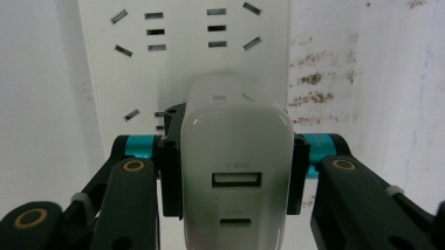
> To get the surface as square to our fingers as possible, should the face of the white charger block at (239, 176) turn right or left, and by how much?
turn it right by 1°
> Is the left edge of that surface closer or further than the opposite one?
closer
